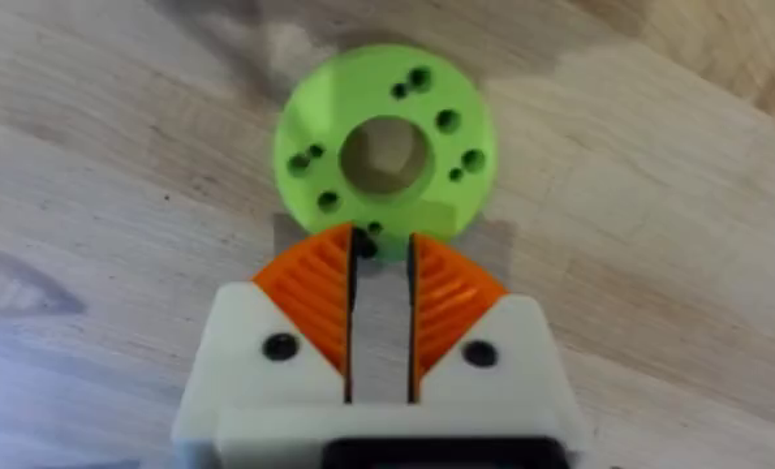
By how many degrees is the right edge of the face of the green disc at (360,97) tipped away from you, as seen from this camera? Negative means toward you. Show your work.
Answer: Normal (right, down, forward): (0.11, 0.31, -0.94)
Result: 3
